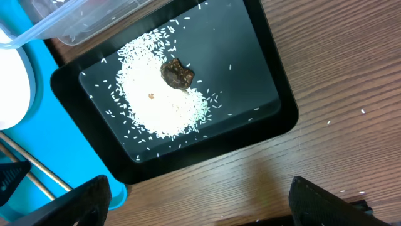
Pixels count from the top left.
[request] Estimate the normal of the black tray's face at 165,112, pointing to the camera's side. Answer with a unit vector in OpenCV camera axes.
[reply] (-0.11, 0.37, -0.92)
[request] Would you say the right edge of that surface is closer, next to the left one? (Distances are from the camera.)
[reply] yes
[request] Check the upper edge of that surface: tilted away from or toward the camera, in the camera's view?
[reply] toward
